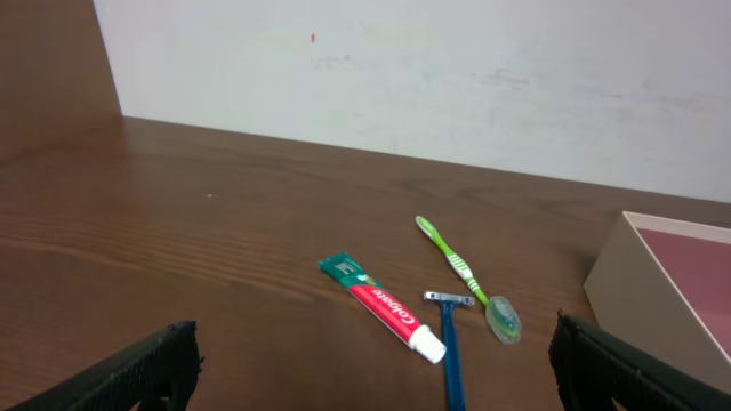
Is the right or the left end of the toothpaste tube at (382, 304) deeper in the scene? The left end
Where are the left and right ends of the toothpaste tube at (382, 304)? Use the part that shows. (327, 254) and (441, 358)
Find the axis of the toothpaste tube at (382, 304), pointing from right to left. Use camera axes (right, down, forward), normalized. [-0.62, -0.41, 0.67]
